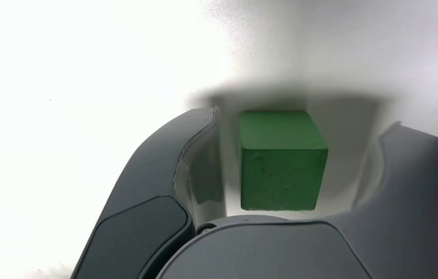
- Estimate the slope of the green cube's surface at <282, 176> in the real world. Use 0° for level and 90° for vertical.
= 5°
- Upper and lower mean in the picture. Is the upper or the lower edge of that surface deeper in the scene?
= the lower edge
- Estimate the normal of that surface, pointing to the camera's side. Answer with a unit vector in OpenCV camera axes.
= [-0.06, 0.46, -0.88]
